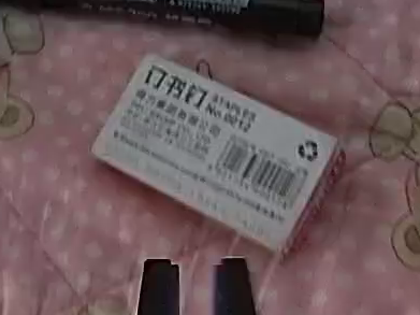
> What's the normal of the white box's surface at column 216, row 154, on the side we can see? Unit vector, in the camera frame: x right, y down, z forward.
[-0.18, -0.21, -0.96]
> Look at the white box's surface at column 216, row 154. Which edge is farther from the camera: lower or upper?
upper
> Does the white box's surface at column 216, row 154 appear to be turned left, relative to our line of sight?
yes
